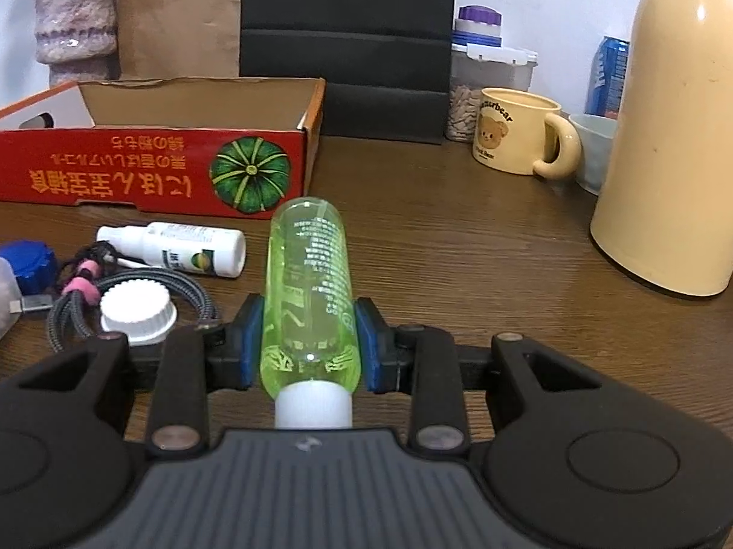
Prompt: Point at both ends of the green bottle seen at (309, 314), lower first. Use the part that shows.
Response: (313, 429) and (306, 198)

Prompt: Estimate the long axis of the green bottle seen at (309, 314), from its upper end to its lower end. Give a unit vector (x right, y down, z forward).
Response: [0.12, 0.68, -0.73]

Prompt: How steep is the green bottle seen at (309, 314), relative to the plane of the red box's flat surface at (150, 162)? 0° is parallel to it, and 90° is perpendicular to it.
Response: 82 deg

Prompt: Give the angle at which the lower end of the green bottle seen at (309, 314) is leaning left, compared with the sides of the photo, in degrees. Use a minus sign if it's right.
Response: -2

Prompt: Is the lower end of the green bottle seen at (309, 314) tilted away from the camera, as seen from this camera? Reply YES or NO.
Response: NO

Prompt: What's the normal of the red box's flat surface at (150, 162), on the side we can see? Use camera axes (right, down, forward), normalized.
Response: [0.03, 0.60, -0.80]

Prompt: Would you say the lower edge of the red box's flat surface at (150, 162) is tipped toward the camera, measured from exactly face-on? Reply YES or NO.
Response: NO

